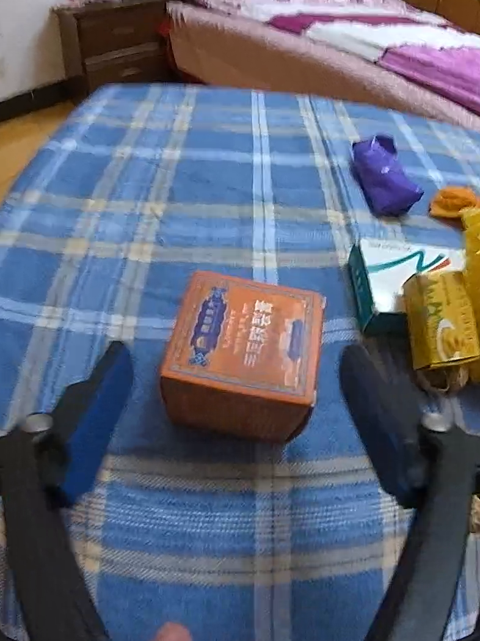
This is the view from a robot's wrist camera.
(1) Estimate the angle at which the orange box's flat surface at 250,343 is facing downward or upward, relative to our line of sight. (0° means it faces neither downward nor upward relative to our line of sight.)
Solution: up by 29 degrees
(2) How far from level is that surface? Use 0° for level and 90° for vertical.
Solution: 1 degree
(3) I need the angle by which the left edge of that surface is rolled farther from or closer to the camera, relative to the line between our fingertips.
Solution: closer by 3 degrees
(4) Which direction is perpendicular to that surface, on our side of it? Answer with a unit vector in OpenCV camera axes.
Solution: x=0.07, y=-0.54, z=-0.84
